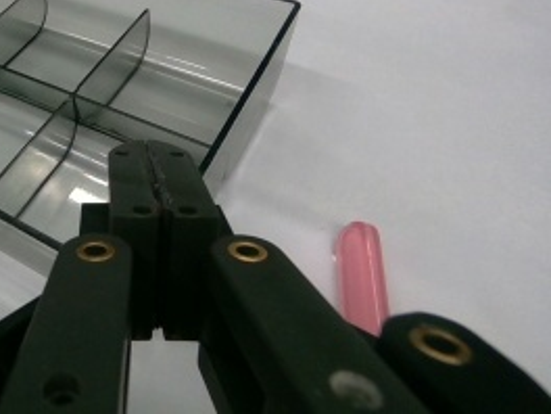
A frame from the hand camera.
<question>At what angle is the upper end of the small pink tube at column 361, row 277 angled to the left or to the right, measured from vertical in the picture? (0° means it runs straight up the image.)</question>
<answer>6° left</answer>
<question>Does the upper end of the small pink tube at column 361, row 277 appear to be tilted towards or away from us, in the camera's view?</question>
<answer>away</answer>
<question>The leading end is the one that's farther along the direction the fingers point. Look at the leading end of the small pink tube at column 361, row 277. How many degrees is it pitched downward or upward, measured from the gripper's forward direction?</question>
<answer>39° up</answer>
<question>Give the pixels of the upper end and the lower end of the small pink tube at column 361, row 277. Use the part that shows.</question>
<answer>column 355, row 222 and column 366, row 334</answer>
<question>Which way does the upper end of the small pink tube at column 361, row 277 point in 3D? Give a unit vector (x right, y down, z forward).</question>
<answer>x=0.02, y=-0.87, z=0.49</answer>
